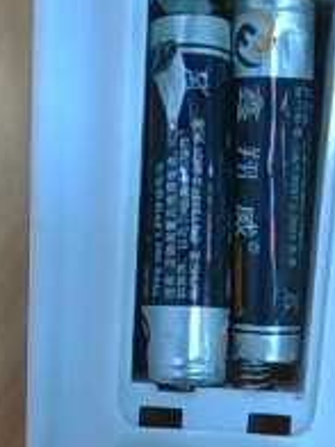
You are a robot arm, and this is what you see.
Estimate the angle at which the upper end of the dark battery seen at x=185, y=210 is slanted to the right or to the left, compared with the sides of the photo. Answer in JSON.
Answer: {"direction": "none", "degrees": 0}
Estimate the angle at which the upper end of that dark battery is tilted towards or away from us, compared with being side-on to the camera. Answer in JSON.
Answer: {"direction": "away", "degrees": 4}
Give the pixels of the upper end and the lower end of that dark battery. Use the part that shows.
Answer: x=185, y=14 and x=184, y=386
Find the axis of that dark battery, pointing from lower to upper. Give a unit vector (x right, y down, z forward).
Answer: (0.00, -1.00, 0.05)
